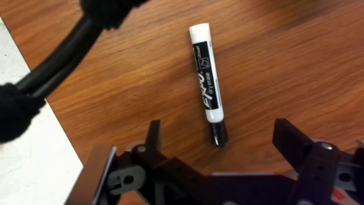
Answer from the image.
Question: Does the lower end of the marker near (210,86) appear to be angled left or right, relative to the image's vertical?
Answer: Right

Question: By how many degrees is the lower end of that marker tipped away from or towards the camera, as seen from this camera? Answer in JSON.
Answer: {"direction": "away", "degrees": 12}

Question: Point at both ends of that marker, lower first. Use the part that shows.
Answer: (220,147) and (199,24)

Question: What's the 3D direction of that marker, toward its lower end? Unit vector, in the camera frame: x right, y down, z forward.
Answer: [0.20, 0.95, 0.24]

